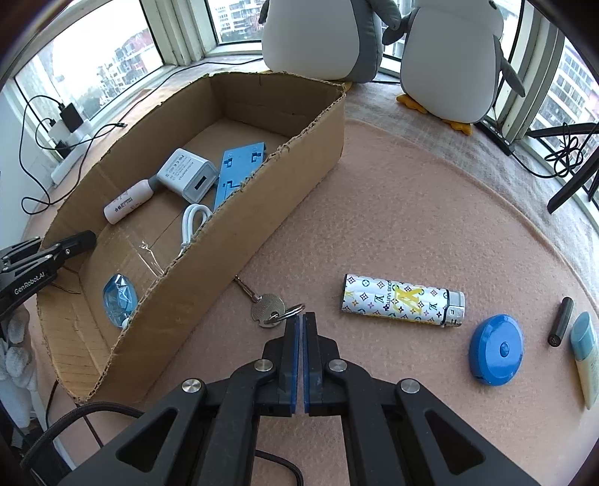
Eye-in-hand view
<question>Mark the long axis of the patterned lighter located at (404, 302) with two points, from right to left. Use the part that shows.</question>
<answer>(464, 311) and (342, 291)</answer>
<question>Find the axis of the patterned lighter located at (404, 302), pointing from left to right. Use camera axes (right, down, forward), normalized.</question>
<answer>x=0.97, y=0.17, z=-0.17</answer>
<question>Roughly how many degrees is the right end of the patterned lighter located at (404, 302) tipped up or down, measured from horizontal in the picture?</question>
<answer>down by 9°</answer>
